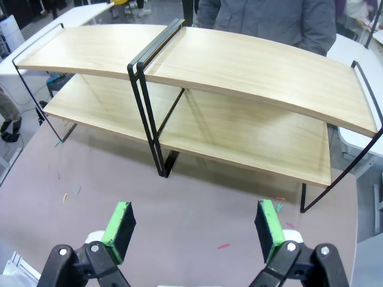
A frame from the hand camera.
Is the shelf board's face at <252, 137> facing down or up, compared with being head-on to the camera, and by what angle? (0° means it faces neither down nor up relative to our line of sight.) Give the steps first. Normal (right, down, forward): x=-0.03, y=-0.60, z=-0.80
Result: Up by 39 degrees.
